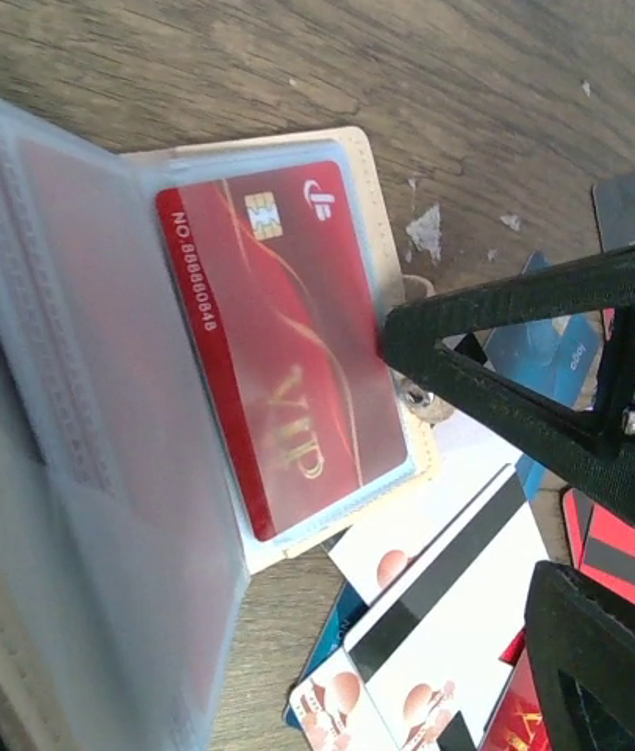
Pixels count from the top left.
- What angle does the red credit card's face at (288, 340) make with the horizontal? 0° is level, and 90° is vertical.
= 2°.
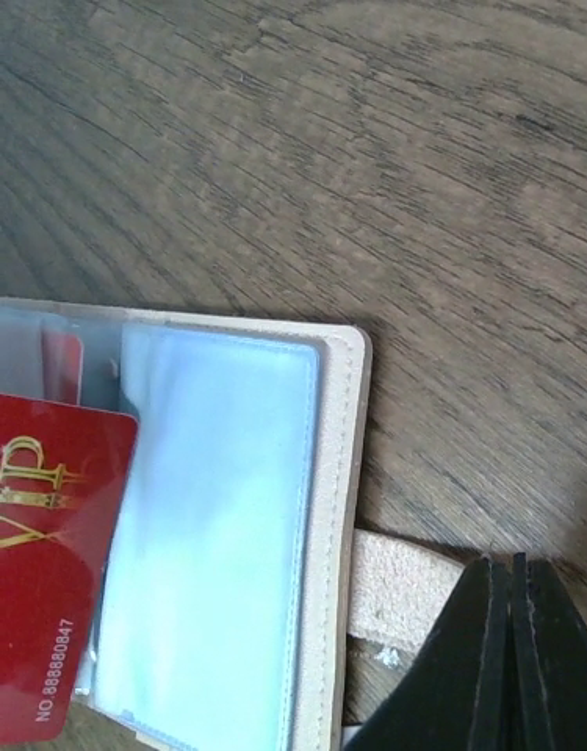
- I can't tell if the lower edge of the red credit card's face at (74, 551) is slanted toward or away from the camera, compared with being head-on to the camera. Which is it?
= Away from the camera.
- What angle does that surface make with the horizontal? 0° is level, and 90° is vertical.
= 75°.
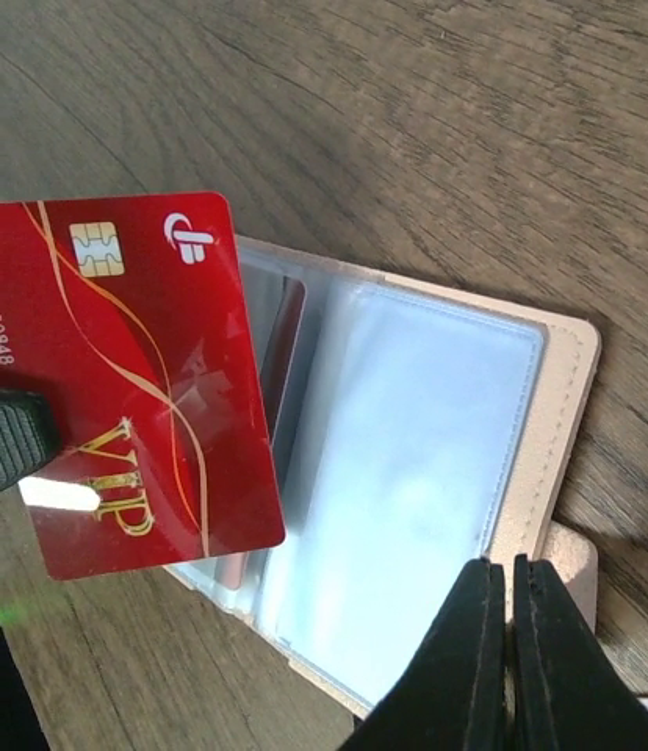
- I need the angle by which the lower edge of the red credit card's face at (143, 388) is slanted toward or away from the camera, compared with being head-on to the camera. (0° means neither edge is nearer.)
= Away from the camera by 16°.
